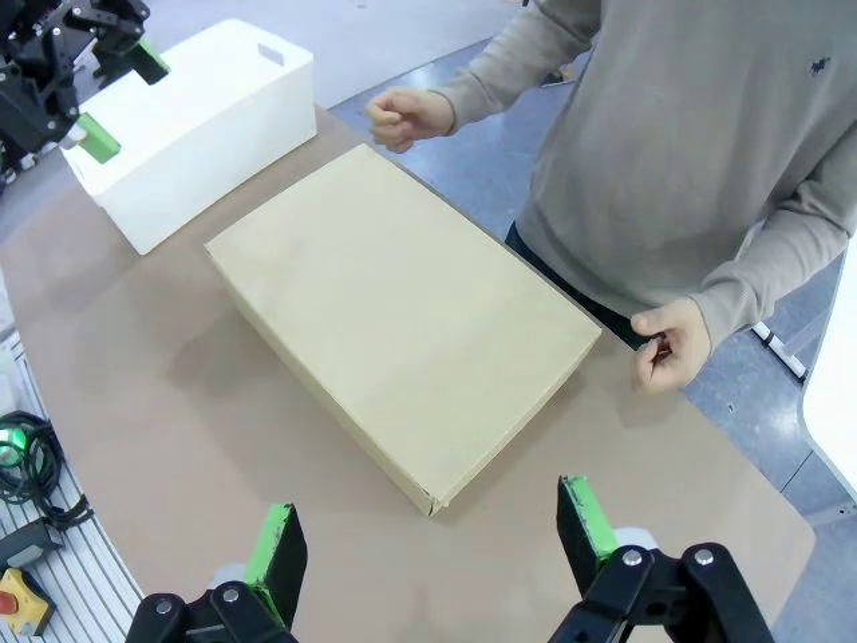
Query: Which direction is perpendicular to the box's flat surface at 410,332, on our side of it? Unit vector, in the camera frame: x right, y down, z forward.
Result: x=0.03, y=-0.47, z=-0.88
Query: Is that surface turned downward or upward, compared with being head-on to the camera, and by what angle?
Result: upward by 27 deg
